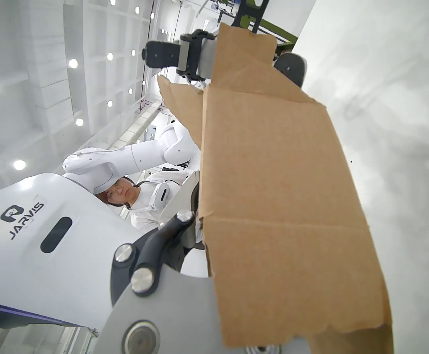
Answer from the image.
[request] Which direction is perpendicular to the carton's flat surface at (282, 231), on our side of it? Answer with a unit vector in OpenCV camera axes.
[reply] (0.05, -0.40, -0.92)
